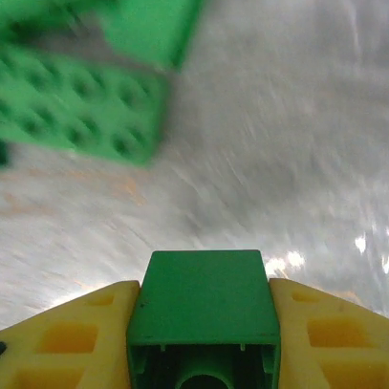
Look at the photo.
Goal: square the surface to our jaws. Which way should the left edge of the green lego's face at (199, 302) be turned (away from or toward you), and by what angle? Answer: turn it 1 degree toward me
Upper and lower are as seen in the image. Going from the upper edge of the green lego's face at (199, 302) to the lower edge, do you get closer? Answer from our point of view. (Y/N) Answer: Y
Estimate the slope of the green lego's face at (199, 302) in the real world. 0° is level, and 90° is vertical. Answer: 85 degrees
